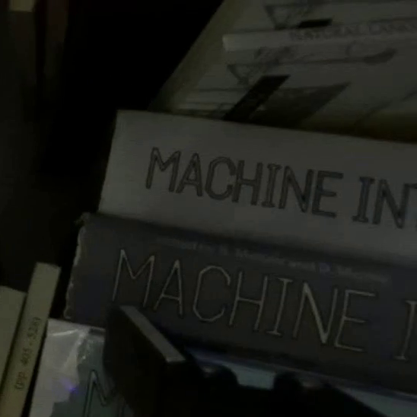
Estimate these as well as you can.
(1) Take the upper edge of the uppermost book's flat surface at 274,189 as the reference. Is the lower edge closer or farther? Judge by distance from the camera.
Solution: Closer
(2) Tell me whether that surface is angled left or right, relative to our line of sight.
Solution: Right
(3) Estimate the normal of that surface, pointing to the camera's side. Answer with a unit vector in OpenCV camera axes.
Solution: x=0.32, y=-0.28, z=-0.91
